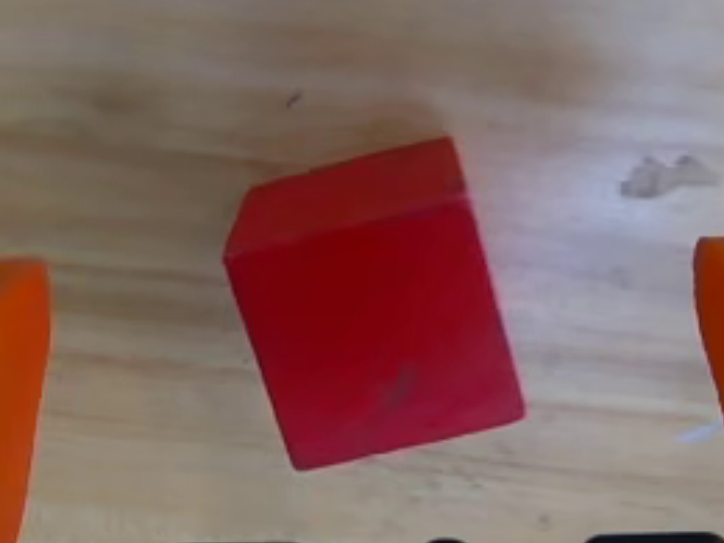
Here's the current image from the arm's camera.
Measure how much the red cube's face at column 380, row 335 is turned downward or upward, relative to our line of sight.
down by 23°
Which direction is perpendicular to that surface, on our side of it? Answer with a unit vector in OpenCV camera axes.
[-0.02, 0.33, -0.94]
